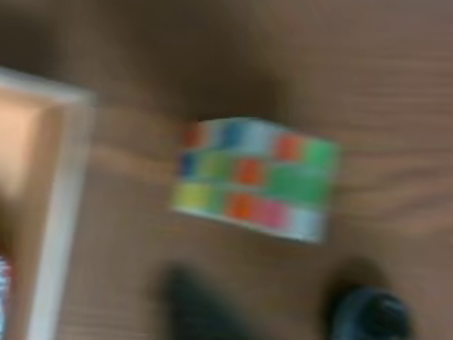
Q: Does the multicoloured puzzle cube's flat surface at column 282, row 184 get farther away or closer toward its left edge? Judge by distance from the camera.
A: closer
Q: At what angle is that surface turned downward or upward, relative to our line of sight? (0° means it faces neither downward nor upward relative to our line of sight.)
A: 4° down
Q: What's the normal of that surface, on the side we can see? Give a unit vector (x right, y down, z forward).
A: [0.49, 0.04, -0.87]
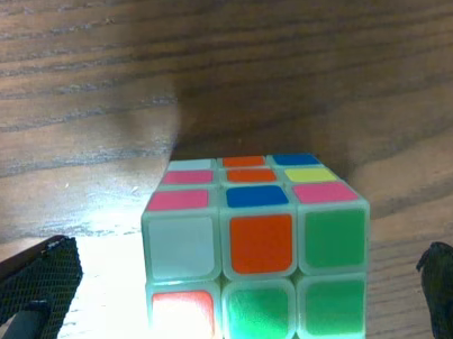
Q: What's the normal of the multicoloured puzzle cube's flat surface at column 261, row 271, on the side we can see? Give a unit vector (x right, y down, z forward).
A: [0.01, 0.22, -0.97]
